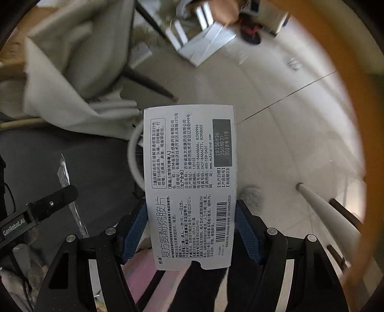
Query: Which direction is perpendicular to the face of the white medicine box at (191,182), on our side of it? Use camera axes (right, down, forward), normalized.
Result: x=-0.01, y=-0.04, z=-1.00
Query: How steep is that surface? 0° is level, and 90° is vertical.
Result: 16 deg
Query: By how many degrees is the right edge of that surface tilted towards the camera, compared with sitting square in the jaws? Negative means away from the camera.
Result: 1
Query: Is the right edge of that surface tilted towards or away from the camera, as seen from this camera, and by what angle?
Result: towards by 1 deg
